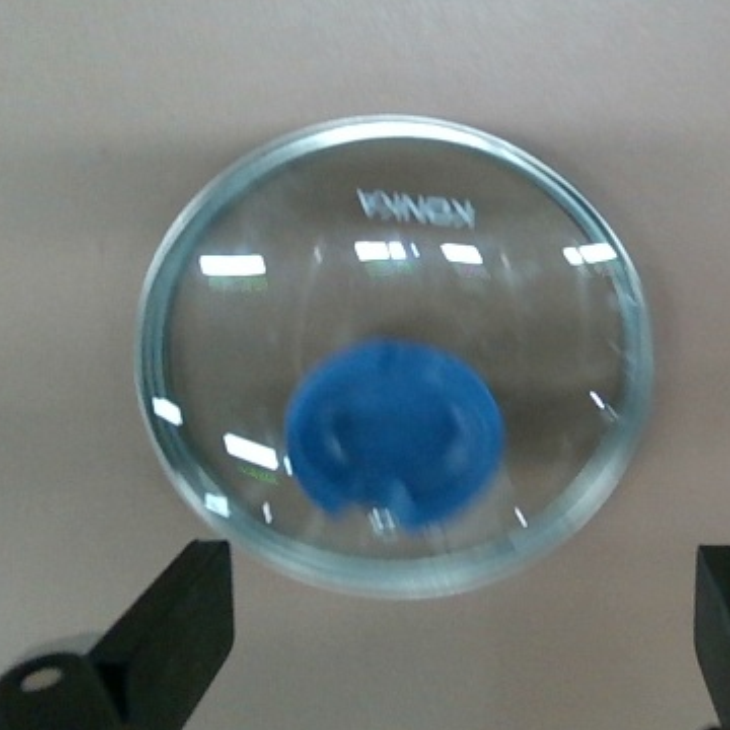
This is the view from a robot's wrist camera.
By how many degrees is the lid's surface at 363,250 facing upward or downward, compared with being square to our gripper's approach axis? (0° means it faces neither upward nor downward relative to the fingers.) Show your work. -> Normal (right, down, forward): (-0.08, 0.37, -0.92)
Fingers: (0.19, -0.21, 0.96)
Result: 10 deg downward
